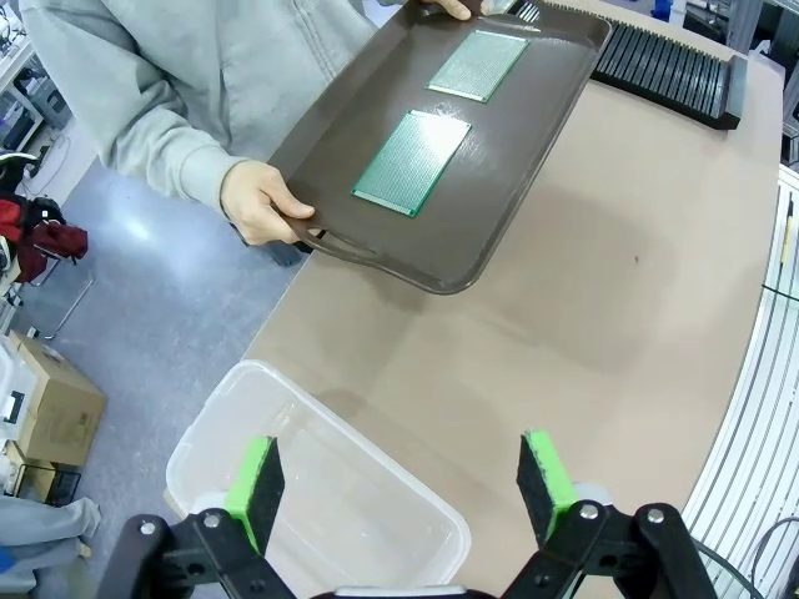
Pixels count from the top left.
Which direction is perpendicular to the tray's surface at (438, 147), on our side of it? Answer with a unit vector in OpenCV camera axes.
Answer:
(-0.33, -0.34, -0.88)
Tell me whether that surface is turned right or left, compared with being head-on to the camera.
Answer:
left
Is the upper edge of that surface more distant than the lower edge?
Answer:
yep
